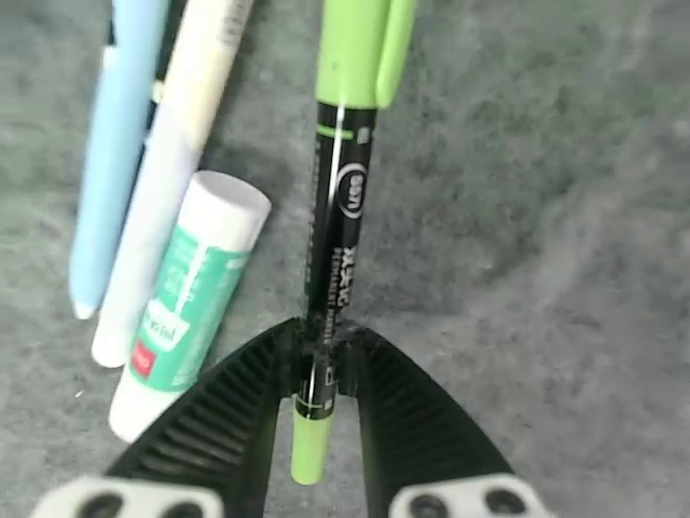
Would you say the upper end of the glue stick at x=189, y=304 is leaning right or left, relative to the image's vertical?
right
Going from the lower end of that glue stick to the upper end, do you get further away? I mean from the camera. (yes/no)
no
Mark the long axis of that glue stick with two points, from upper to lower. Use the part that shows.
x=242, y=181 and x=130, y=442
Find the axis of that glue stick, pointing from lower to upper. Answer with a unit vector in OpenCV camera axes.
(0.45, -0.82, -0.37)
